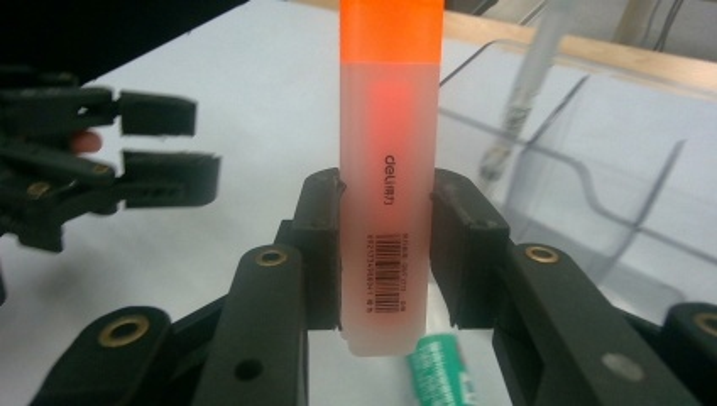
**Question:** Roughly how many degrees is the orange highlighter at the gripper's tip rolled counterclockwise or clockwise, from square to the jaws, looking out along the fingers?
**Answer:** clockwise by 1 deg

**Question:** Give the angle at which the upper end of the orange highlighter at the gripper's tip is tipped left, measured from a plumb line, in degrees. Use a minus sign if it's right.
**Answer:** -8

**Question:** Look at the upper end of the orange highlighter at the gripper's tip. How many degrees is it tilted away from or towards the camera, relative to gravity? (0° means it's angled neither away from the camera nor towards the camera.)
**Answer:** away by 39 deg

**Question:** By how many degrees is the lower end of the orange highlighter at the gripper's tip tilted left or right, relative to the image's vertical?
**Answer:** left by 3 deg

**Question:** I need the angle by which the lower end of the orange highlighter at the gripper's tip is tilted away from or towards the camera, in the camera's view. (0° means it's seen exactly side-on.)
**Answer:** away by 9 deg

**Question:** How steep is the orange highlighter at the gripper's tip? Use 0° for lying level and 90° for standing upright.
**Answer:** 51 deg

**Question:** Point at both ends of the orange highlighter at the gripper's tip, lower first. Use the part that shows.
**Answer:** (378, 356) and (395, 0)

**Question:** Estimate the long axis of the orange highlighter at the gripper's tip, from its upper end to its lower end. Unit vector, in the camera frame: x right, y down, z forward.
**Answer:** x=-0.03, y=0.98, z=0.18

